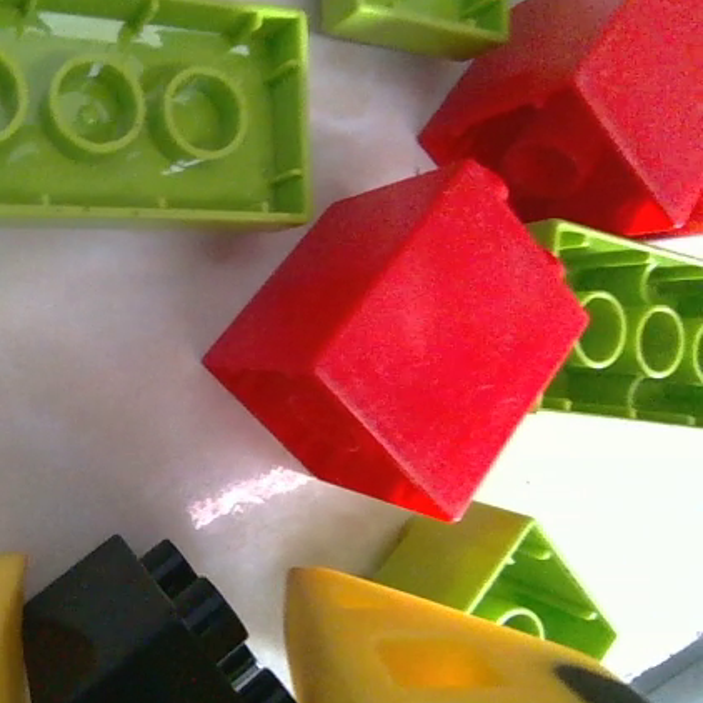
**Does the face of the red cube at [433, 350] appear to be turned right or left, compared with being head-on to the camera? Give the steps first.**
Normal (right, down, forward): (0.59, 0.02, -0.81)
Result: right

